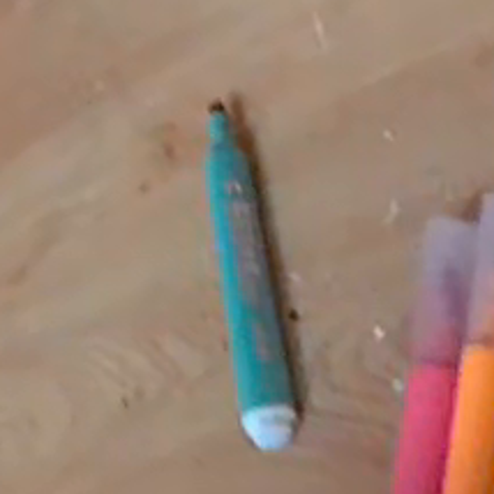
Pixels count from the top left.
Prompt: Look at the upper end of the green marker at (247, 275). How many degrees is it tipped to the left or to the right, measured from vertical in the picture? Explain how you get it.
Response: Ends: upper (219, 105); lower (276, 450)
Result: Left by 9°

